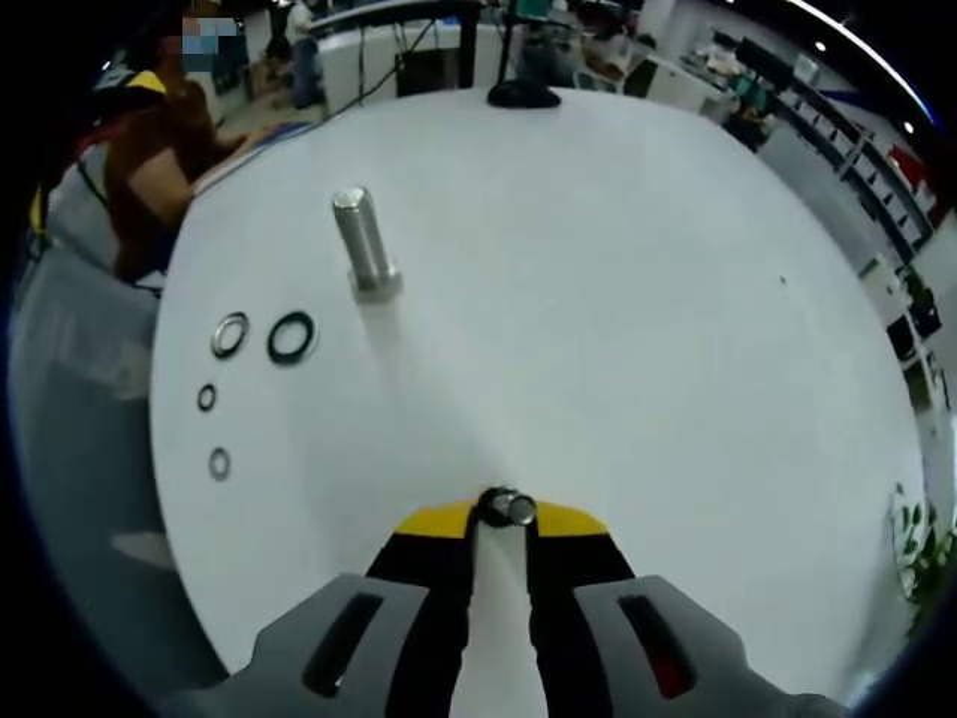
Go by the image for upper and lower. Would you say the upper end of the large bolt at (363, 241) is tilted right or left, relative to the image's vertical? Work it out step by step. Ends: upper (347, 188); lower (380, 293)
Result: Left.
